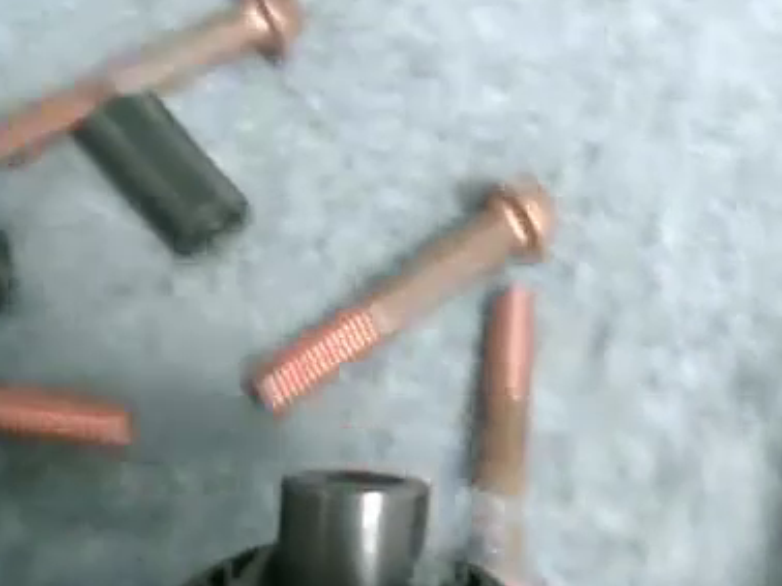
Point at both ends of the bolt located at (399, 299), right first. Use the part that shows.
(548, 195) and (254, 399)
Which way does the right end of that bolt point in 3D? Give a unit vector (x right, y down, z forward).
[0.77, -0.52, 0.37]
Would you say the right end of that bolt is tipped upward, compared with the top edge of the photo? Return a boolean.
True
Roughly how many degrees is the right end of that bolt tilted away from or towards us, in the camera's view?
Away by 23 degrees
